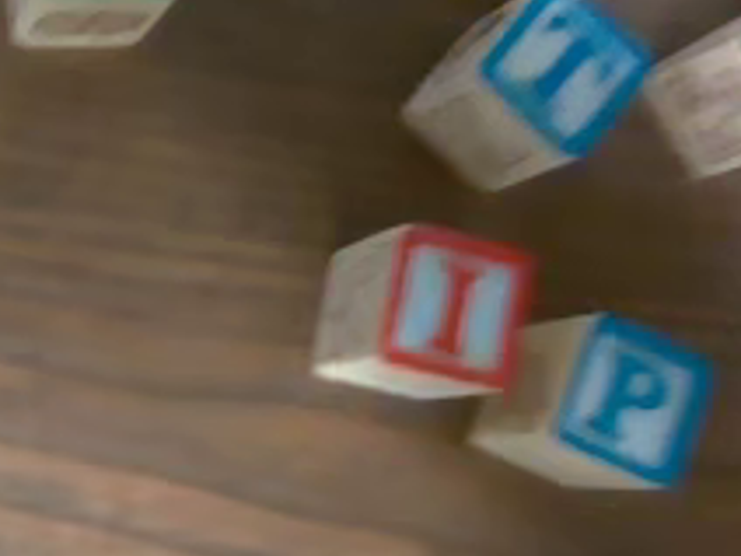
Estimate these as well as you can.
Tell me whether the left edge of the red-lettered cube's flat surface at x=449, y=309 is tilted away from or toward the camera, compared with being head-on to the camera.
Toward.
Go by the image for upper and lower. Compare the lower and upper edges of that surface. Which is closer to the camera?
Lower.
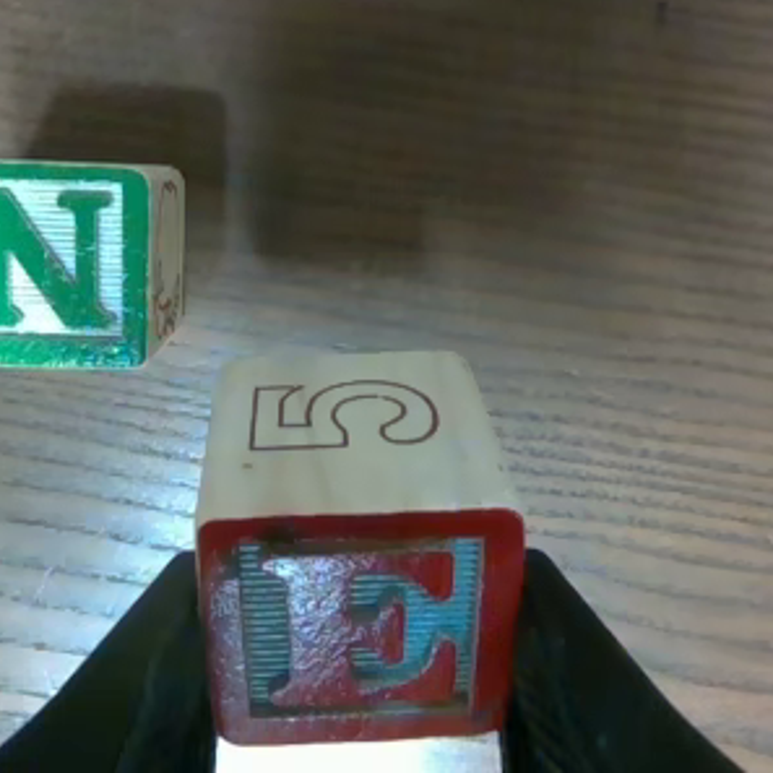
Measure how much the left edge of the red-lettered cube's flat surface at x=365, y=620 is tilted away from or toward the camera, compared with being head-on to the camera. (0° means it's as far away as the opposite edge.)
Toward by 4 degrees.
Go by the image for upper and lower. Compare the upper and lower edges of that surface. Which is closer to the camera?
Upper.
